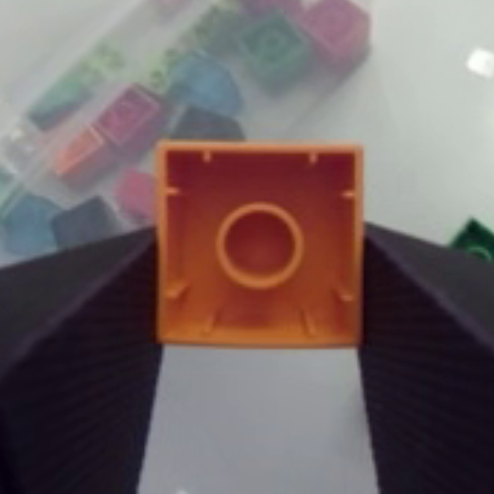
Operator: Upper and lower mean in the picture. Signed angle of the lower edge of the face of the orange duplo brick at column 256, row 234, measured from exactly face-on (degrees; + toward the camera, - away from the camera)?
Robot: -6
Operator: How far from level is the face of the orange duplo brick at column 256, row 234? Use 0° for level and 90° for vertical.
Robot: 28°
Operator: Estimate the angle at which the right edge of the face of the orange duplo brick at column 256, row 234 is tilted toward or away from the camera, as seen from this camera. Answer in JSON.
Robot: {"direction": "toward", "degrees": 2}
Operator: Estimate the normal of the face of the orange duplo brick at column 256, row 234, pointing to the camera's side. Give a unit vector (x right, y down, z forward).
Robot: x=-0.05, y=0.12, z=-0.99
